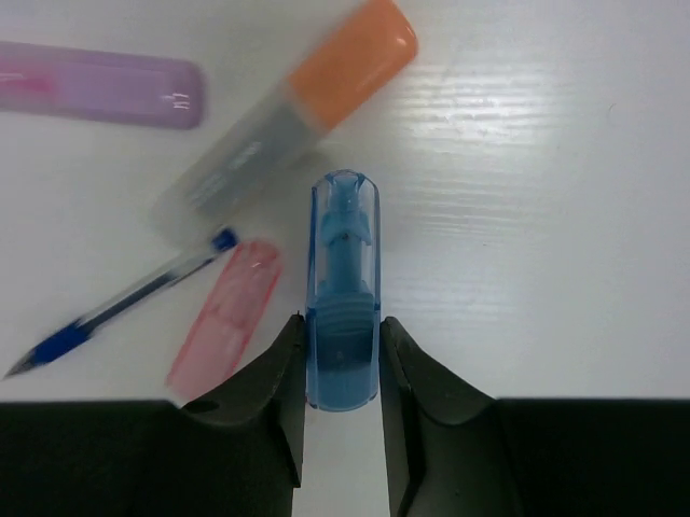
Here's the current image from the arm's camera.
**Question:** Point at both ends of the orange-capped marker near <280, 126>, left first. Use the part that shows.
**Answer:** <162, 231> and <405, 17>

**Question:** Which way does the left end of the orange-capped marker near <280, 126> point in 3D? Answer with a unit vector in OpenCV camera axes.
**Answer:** (-0.77, 0.51, 0.38)

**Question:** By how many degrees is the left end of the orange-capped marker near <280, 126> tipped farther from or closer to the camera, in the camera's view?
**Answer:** Farther by 21 degrees.

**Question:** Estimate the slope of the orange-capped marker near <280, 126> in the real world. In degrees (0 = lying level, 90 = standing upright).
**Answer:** 8 degrees.

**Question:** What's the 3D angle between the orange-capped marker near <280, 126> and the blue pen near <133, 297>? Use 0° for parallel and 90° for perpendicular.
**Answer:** 14 degrees.

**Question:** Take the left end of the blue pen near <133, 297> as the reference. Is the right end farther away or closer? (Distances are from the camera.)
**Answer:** Closer.

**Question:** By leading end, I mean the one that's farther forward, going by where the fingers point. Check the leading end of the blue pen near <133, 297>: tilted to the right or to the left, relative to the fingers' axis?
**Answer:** Right.

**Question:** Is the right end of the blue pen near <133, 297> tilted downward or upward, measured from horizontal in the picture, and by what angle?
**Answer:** Up by 31 degrees.

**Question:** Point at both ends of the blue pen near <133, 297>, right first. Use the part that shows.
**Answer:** <235, 235> and <4, 375>

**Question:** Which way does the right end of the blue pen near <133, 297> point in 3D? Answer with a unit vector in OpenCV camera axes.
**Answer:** (0.86, -0.49, -0.16)

